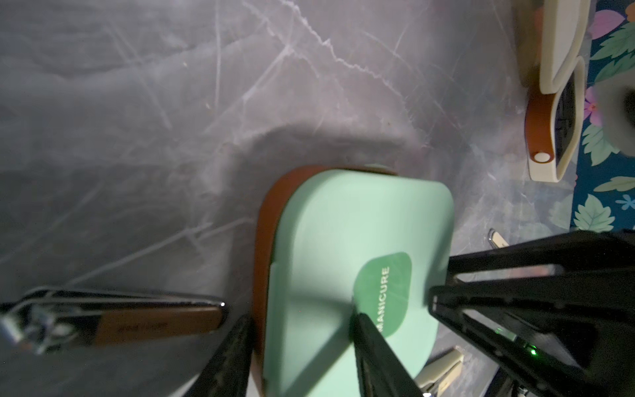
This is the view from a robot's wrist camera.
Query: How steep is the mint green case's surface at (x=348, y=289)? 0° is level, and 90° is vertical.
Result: 1 degree
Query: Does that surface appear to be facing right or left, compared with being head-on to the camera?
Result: right
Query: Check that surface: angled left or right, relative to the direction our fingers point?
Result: right
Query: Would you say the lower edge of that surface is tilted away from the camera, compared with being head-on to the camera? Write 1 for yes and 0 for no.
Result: 1
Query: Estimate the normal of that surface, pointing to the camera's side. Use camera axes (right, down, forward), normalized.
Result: x=0.55, y=0.13, z=-0.82
